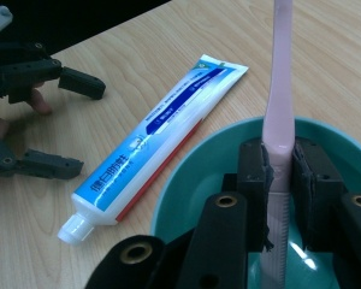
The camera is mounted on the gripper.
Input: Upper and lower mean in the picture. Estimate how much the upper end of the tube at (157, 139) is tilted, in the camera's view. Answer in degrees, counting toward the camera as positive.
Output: -23
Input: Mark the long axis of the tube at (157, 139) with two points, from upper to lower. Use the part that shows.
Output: (233, 53) and (65, 242)
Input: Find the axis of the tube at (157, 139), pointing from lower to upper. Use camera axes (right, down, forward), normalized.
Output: (0.58, -0.73, 0.37)
